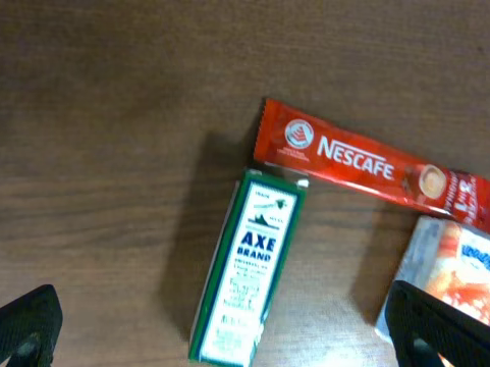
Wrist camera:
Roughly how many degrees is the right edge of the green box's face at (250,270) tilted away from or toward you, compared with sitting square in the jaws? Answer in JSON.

{"direction": "away", "degrees": 9}

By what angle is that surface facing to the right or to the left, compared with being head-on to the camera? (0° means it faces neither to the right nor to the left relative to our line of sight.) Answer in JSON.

{"direction": "right", "degrees": 14}

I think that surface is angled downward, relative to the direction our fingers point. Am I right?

No.

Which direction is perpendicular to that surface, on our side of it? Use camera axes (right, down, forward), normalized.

(0.22, 0.00, -0.98)

